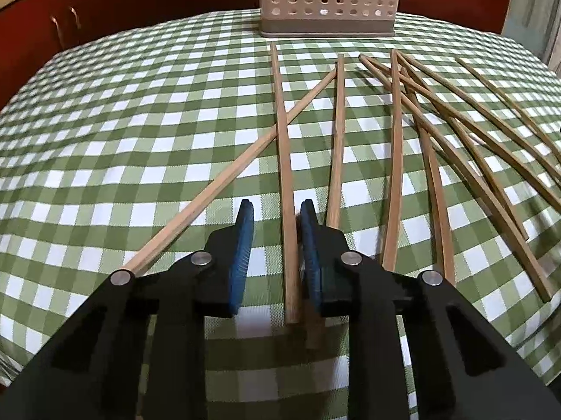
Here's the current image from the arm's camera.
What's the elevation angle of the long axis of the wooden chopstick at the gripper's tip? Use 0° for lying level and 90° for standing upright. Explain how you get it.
Ends: upper 274,42; lower 295,323
Axis, lower to upper (right, down, forward): [-0.05, -0.85, 0.53]
Up: [-0.01, -0.53, -0.85]
Result: 0 deg

